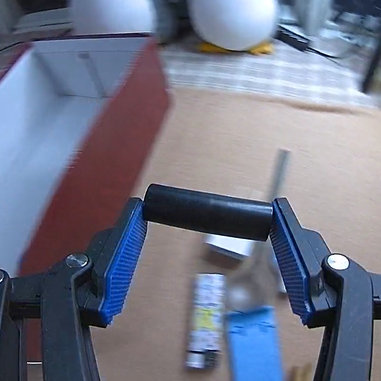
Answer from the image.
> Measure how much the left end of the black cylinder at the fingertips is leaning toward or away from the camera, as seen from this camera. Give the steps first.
Ends: left (144, 199); right (271, 223)
Axis, right to left (right, down, forward): [-0.97, -0.19, 0.14]
Result: 4 degrees away
